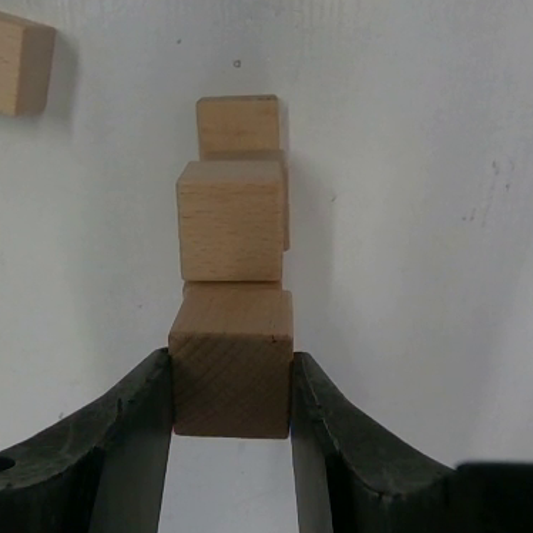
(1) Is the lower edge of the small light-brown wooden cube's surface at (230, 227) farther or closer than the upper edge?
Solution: Farther.
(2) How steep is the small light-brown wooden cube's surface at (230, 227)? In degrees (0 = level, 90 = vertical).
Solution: 2°.
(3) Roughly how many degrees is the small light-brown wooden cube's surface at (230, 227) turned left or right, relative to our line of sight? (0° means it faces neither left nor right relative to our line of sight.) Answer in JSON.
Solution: {"direction": "left", "degrees": 4}
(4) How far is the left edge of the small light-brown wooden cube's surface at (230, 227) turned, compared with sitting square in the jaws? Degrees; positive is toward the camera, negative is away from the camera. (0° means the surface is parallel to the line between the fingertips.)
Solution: -1
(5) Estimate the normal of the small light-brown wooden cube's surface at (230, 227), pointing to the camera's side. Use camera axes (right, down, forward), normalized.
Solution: [-0.01, 0.34, -0.94]
